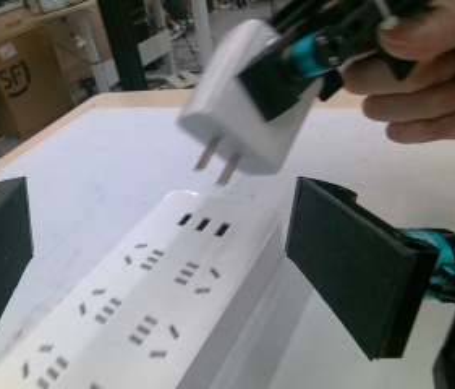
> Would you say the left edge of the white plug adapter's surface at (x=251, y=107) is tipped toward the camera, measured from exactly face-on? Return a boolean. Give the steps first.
Normal (right, down, forward): (0.63, -0.01, -0.78)
Result: true
